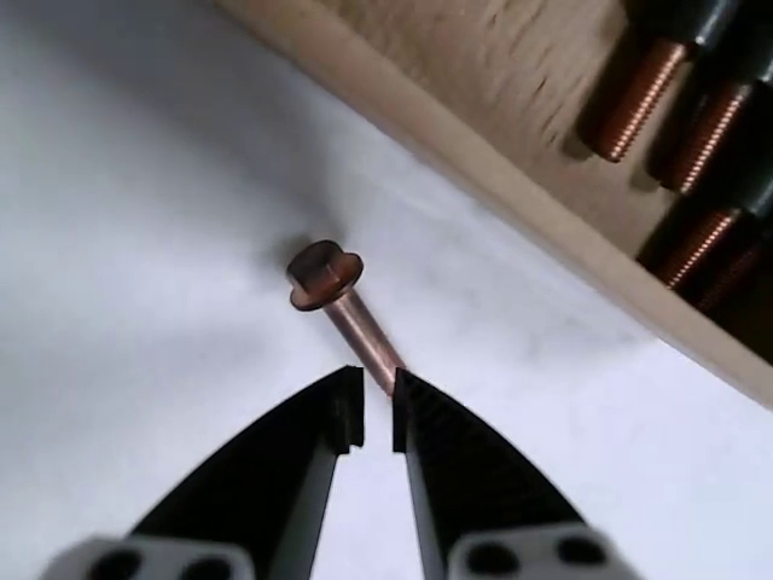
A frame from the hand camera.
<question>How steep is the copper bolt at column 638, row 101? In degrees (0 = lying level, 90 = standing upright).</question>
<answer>5 degrees.</answer>
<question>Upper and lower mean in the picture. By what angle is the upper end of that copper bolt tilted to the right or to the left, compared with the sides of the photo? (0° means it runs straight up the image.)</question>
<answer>31 degrees right.</answer>
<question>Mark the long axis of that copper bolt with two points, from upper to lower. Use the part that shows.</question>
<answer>column 675, row 40 and column 604, row 157</answer>
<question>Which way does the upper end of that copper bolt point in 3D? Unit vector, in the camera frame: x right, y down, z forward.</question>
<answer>(0.44, -0.85, -0.29)</answer>
